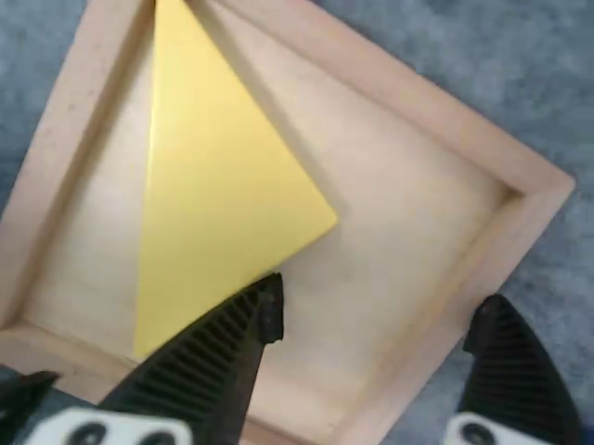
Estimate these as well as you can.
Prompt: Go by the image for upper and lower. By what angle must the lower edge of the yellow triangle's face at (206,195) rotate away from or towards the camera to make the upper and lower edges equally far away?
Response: turn it 14° towards the camera

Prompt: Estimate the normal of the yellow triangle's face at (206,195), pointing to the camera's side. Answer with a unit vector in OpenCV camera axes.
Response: (0.02, 0.29, -0.96)

